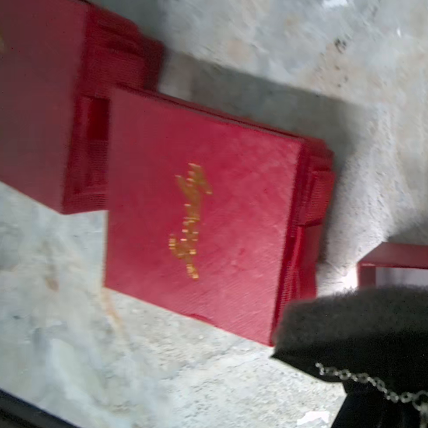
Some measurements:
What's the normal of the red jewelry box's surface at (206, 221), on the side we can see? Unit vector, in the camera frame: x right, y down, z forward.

[-0.66, 0.14, -0.74]

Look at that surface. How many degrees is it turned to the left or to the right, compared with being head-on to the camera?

to the left by 43 degrees

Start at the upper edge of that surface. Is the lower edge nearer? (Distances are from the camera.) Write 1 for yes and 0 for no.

0

